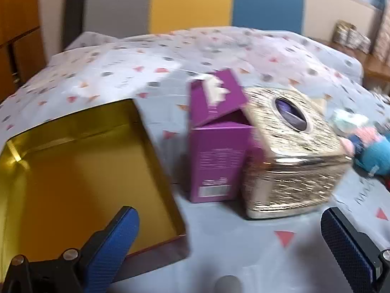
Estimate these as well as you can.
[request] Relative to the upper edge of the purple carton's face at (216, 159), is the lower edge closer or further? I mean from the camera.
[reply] further
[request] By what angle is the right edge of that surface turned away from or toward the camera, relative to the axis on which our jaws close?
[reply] 14 deg away from the camera
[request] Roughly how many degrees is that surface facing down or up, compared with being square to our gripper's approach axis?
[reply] 24 deg down
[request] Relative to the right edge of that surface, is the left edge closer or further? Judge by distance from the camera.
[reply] closer
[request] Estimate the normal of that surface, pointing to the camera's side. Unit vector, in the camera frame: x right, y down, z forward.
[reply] (0.12, 0.63, -0.76)
